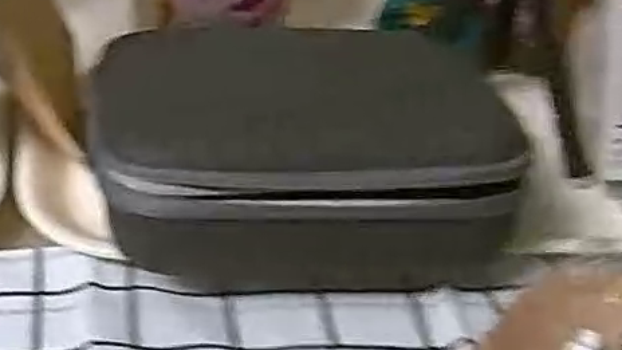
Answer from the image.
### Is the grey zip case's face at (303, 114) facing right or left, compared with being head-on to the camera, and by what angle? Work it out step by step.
Normal (right, down, forward): [0.06, -0.82, -0.57]
Result: 5 degrees right

